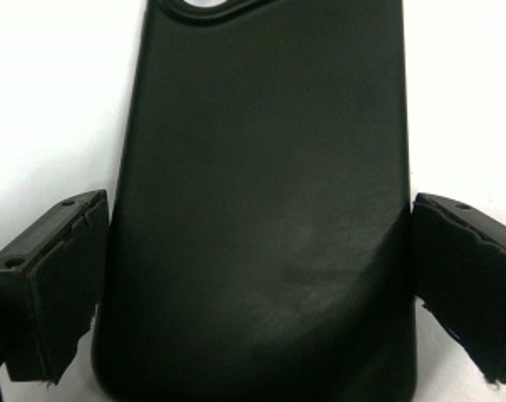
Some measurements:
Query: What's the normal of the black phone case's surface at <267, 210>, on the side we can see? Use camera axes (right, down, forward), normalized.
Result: (0.04, -0.25, -0.97)
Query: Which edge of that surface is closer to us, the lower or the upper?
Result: The lower edge.
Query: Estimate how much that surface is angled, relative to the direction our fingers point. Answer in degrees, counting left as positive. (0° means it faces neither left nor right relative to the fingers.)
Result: 2
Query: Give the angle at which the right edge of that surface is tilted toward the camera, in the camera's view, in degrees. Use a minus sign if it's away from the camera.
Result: -5
